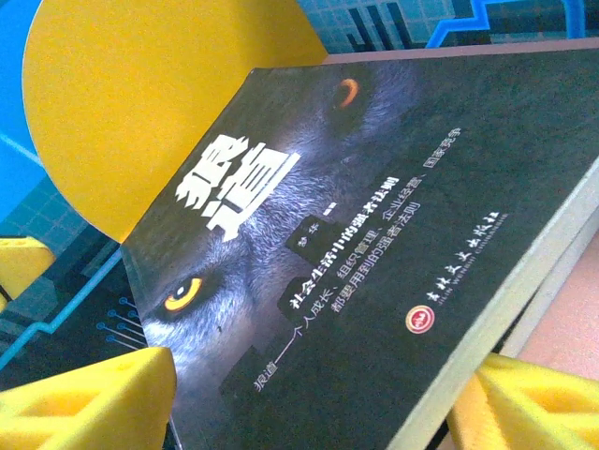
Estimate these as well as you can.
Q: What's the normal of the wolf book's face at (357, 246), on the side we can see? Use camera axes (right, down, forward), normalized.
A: x=-0.63, y=-0.53, z=-0.57
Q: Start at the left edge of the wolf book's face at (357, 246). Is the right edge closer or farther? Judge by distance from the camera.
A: closer
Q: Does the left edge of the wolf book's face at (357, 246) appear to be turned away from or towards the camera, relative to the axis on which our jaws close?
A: away from the camera
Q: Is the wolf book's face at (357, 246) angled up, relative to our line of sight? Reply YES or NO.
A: YES
